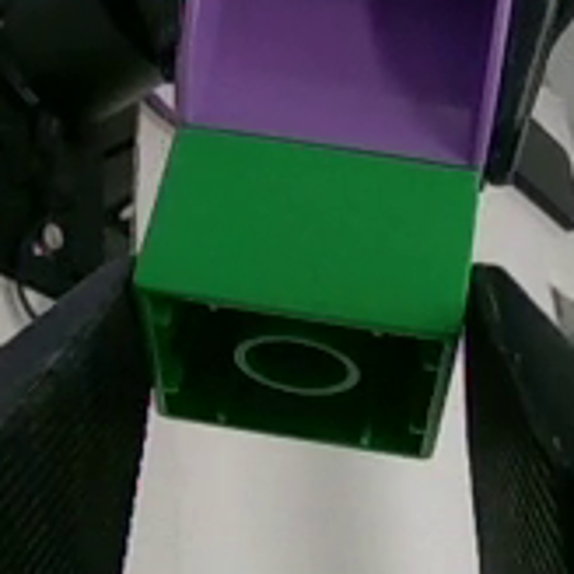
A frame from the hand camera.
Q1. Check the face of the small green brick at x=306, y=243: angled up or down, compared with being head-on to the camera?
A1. up

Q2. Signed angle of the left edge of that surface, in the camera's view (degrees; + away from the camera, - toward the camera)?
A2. 2

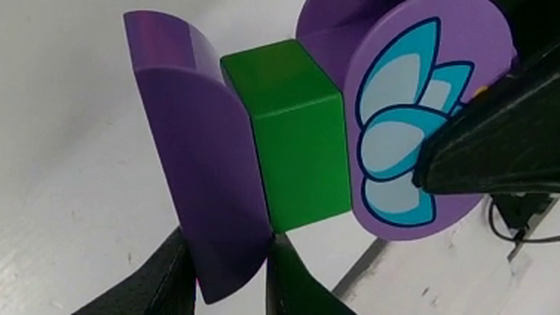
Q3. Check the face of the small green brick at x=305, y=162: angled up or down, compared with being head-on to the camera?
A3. down

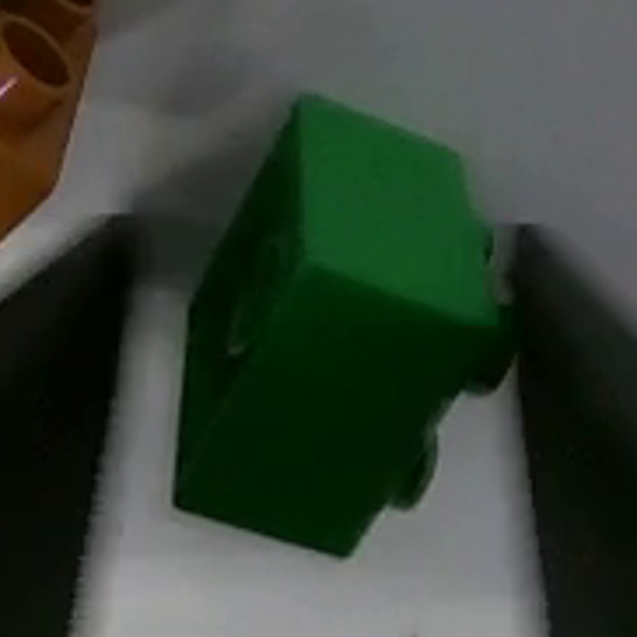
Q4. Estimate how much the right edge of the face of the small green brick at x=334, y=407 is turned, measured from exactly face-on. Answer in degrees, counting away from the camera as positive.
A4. 1

